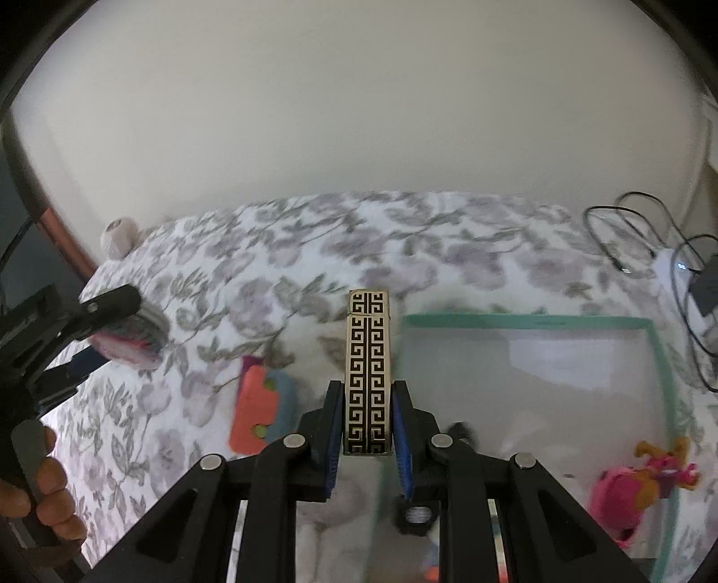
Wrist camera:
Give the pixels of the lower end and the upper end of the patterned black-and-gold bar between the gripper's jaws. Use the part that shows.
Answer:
<367, 455> and <369, 289>
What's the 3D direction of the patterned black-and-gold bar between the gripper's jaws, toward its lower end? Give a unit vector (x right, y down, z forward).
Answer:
x=-0.03, y=0.84, z=-0.54
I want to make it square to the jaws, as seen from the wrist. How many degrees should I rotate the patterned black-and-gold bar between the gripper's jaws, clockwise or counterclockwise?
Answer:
Turn it 2 degrees counterclockwise.
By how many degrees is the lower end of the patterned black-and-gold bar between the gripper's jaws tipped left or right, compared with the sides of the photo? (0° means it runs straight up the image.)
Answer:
1 degree left.
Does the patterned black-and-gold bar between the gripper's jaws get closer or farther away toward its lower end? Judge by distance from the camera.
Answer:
Closer.
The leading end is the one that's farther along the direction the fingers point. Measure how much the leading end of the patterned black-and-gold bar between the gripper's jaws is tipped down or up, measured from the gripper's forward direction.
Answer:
47 degrees up.
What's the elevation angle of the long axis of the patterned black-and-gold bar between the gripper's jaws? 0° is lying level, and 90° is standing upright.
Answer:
8 degrees.
